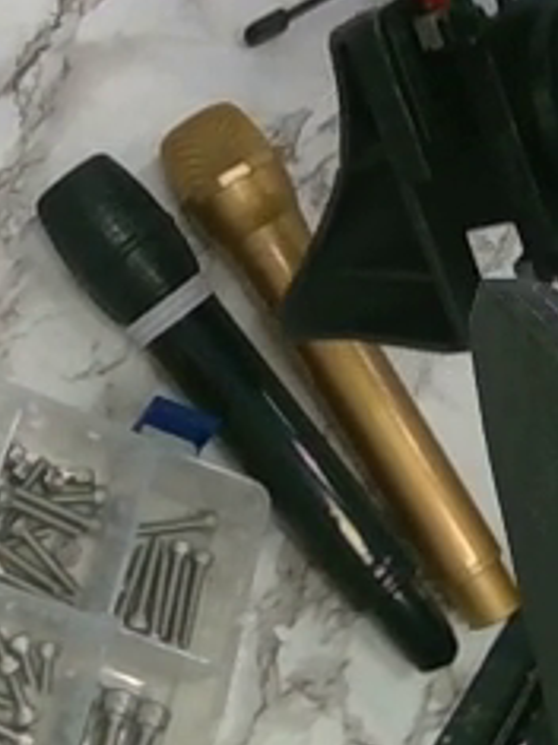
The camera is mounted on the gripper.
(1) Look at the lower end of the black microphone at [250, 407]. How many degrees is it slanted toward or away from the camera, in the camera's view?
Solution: 9° away
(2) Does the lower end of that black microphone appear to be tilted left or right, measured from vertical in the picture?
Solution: right
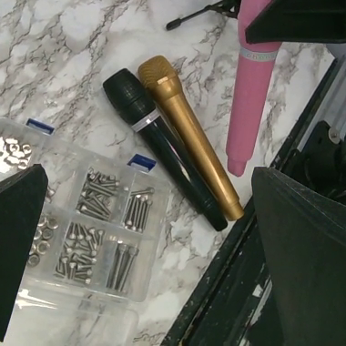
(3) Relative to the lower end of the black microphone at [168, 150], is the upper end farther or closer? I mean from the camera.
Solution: closer
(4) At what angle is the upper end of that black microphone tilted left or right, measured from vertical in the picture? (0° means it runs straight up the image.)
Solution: 36° left
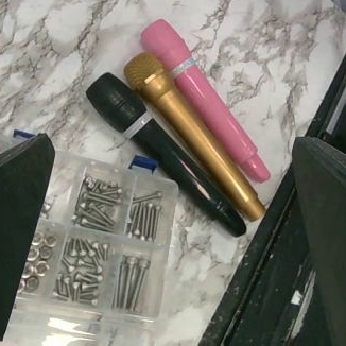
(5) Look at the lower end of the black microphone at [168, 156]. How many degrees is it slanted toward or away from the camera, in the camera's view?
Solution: 11° away
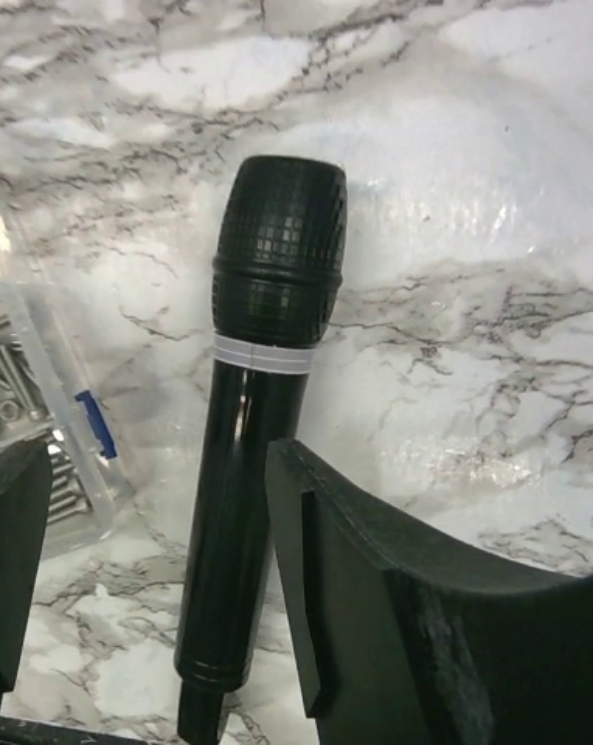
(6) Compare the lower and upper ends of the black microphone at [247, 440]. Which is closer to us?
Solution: upper
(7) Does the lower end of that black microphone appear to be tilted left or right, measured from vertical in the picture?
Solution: left
